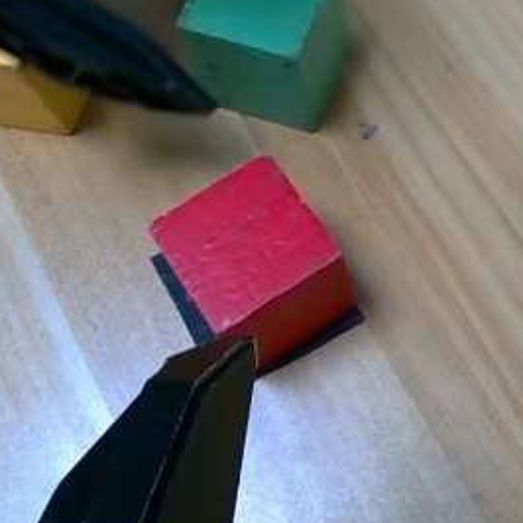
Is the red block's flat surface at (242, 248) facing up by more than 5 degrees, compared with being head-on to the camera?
Yes

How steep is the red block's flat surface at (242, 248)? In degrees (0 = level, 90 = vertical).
2 degrees

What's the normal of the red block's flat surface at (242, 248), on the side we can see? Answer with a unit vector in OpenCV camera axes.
[-0.16, -0.42, -0.89]

